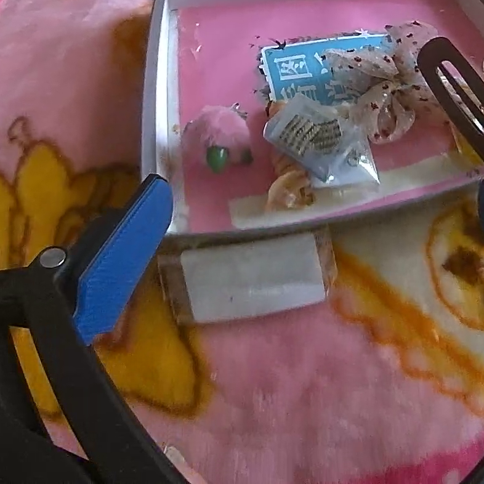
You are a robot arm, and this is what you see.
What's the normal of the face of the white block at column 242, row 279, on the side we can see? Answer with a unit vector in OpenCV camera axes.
[0.01, 0.16, -0.99]
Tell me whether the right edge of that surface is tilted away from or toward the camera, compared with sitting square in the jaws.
Away
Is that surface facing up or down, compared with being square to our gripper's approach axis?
Up
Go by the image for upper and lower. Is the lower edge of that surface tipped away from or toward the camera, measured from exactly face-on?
Away
